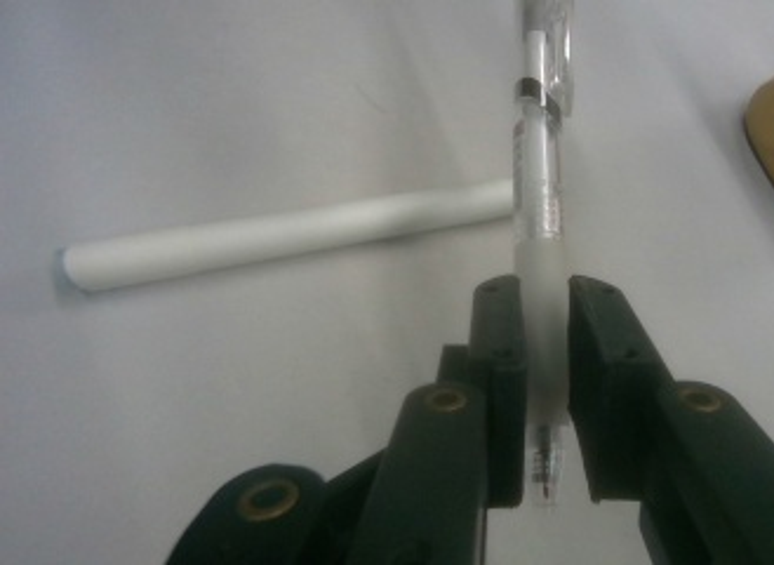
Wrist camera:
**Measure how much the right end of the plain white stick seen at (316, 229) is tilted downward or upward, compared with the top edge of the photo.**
Up by 9 deg.

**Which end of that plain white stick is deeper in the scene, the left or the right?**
Right.

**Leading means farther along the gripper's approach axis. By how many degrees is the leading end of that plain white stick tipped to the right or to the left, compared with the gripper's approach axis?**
Right by 61 deg.

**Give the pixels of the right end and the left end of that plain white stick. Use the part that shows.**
(513, 198) and (64, 270)

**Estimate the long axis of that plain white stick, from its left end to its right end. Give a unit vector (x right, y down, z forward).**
(0.94, -0.21, 0.25)

